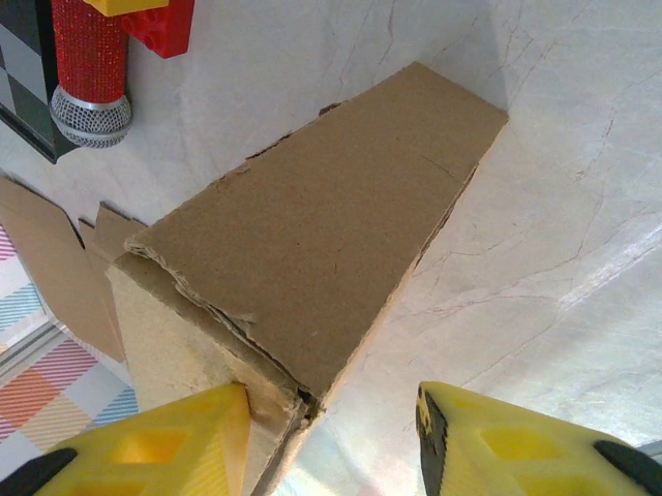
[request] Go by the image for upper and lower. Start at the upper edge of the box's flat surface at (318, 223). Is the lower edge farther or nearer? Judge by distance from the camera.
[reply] Nearer.
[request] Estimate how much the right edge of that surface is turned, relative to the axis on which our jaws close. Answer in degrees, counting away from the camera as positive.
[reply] 17
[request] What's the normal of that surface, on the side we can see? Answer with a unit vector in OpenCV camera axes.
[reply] (0.28, -0.62, -0.73)
